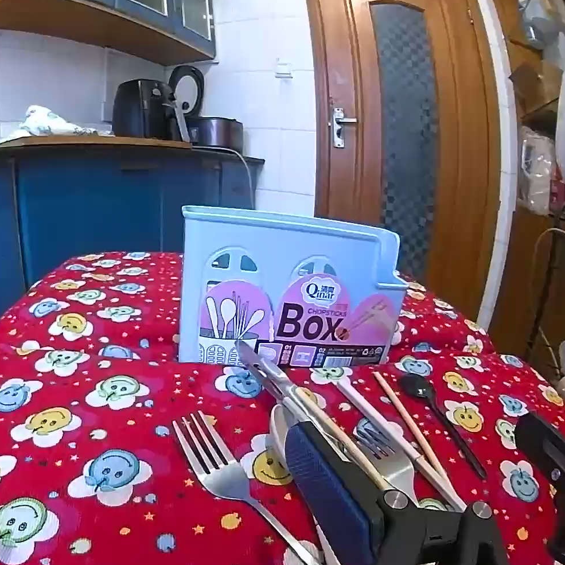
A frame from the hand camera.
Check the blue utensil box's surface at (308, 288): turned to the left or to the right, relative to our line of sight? To the right.
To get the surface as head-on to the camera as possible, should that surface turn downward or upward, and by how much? Turn it 19° upward.
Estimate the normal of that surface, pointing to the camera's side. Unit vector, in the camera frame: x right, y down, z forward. (0.28, 0.29, -0.92)
